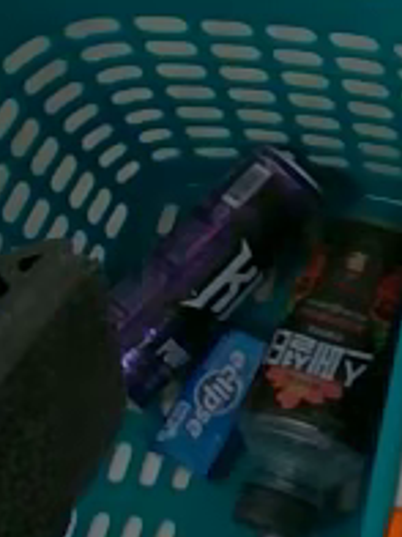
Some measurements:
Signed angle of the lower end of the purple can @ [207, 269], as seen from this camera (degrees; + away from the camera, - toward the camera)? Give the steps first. Ends: lower [111, 384]; upper [297, 162]
Axis, upper to lower (right, down, forward): (-0.62, 0.78, 0.00)
Result: 0
